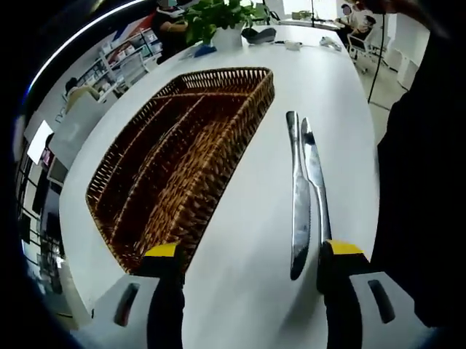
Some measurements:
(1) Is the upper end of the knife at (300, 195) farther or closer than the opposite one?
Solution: farther
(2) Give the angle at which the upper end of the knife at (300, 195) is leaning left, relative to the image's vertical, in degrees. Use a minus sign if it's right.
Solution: 2
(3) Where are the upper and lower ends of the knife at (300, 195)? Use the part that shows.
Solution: (291, 111) and (298, 279)
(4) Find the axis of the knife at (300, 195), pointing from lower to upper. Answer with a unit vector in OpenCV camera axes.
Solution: [0.14, -0.87, 0.47]
